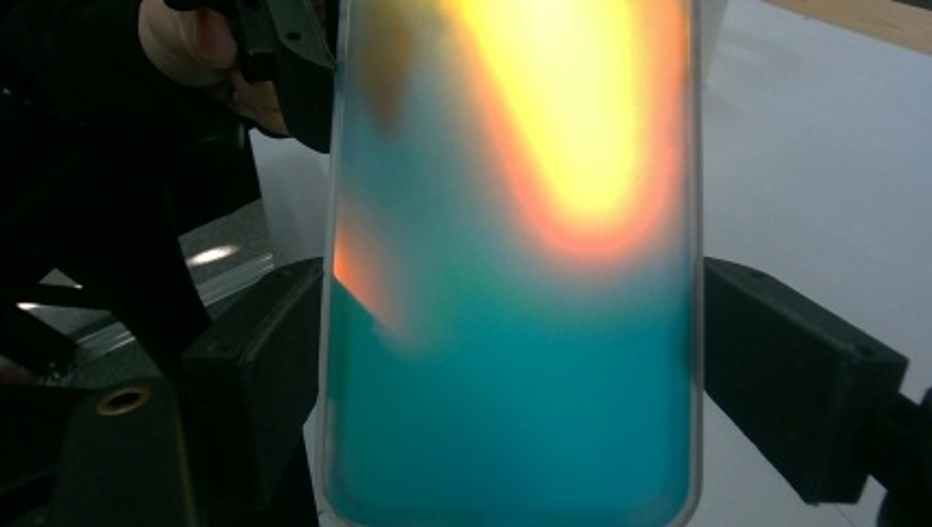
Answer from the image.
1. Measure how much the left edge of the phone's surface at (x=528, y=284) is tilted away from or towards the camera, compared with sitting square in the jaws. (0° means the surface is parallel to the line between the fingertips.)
0 deg
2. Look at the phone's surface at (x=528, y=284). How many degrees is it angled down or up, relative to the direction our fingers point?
24 deg up
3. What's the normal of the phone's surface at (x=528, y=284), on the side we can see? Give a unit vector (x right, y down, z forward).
[0.01, -0.10, -0.99]
